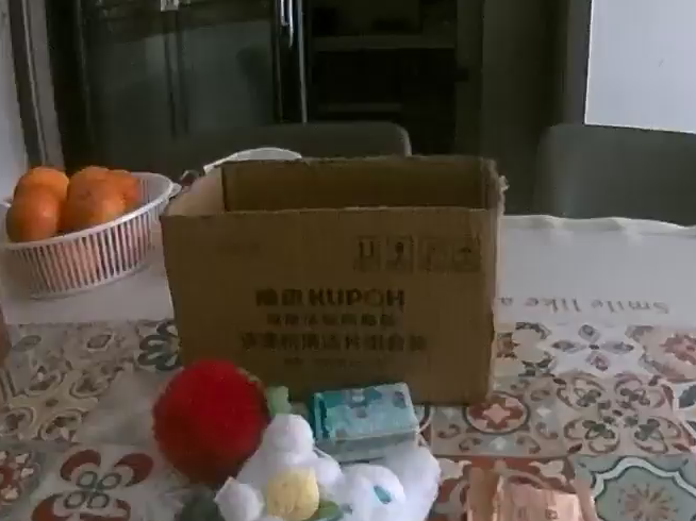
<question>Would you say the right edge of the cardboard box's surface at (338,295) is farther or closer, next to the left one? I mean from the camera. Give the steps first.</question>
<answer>Normal (right, down, forward): [-0.15, 0.40, -0.90]
Result: Closer</answer>
